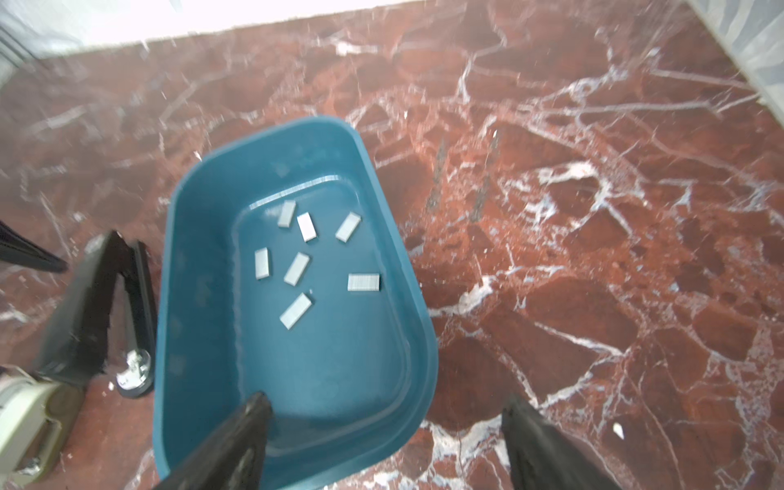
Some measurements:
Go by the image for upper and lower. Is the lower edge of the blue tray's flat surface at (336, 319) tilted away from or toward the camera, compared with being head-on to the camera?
toward
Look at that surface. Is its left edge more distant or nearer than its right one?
more distant
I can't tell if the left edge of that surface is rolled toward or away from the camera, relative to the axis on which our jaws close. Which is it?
away
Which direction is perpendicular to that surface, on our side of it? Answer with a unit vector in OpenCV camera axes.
[-0.13, -0.44, -0.89]
